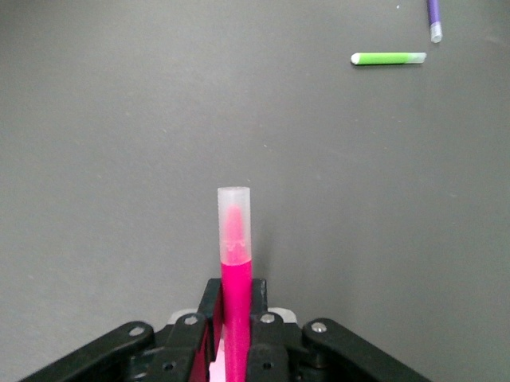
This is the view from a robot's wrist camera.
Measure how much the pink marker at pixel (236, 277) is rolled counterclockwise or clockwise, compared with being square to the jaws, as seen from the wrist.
0°.
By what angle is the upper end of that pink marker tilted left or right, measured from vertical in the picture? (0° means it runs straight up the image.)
Left by 1°.
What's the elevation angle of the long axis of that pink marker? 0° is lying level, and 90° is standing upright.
25°.
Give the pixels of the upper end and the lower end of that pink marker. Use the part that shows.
(234, 187) and (238, 381)
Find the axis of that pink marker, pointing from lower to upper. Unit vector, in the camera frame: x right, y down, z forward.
[-0.02, -1.00, -0.03]
